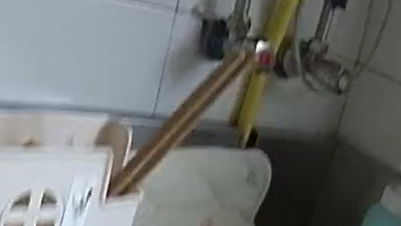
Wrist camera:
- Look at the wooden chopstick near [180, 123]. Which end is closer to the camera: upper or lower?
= upper
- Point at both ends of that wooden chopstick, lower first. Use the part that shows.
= [110, 196] and [247, 48]
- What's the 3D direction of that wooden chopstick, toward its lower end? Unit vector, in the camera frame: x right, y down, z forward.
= (-0.63, 0.66, 0.41)
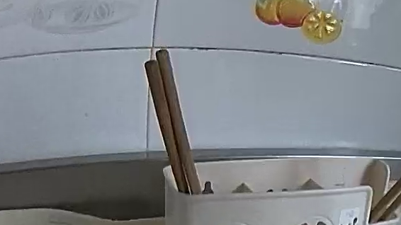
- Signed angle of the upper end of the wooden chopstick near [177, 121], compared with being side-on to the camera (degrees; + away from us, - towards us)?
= -31
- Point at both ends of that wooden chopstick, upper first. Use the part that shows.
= [162, 48] and [195, 195]
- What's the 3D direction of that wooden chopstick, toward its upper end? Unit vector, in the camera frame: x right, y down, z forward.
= (-0.18, -0.85, -0.50)
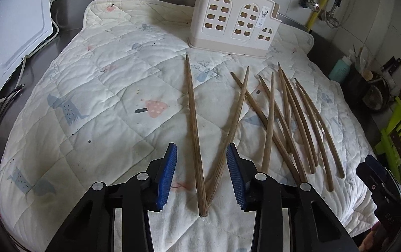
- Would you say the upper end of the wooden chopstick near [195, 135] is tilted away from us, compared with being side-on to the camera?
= yes
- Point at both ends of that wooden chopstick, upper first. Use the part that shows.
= [187, 54] and [204, 216]
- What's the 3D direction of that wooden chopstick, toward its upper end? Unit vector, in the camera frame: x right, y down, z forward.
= (-0.11, -0.82, 0.56)
